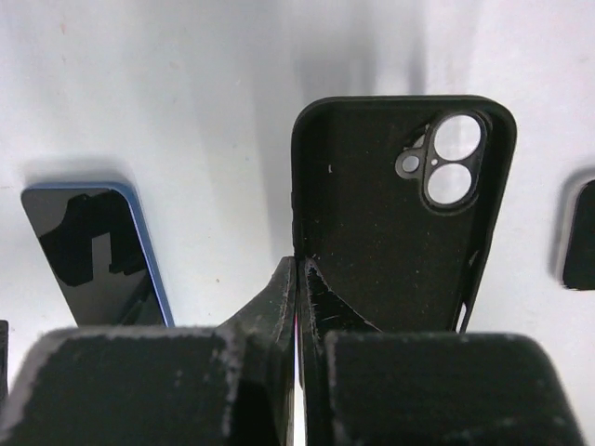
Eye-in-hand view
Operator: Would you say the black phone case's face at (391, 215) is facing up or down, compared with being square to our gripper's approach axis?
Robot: Up
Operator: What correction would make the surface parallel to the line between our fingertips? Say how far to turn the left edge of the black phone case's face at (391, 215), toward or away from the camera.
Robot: Turn it away from the camera by 1°
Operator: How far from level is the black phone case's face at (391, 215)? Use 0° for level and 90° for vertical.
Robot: 8°
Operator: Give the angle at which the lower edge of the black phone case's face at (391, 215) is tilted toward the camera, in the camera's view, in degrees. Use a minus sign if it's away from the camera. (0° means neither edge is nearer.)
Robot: -26
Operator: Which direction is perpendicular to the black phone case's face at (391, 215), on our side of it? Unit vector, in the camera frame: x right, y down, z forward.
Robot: [0.02, 0.44, -0.90]
